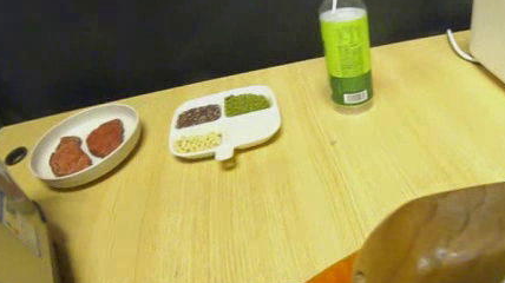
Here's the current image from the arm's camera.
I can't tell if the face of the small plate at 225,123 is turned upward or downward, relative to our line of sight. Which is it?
Up
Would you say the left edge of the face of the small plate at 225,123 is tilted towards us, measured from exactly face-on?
No
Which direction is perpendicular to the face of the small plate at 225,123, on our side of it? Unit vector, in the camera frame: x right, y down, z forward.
x=-0.26, y=-0.77, z=-0.59
